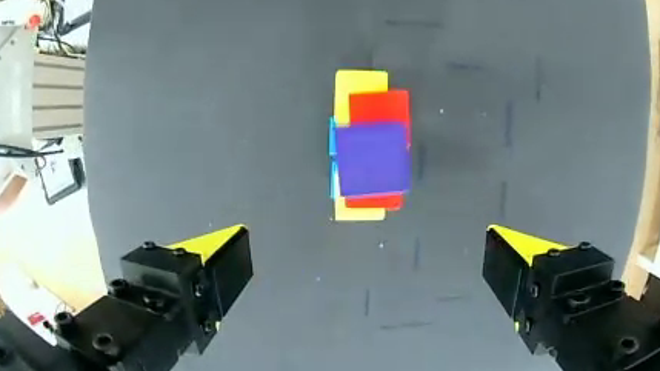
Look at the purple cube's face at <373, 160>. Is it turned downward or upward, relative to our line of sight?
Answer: Downward.
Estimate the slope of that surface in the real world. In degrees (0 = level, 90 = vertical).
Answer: 5°.
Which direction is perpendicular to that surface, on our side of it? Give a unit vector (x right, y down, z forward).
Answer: (-0.01, 0.26, -0.97)
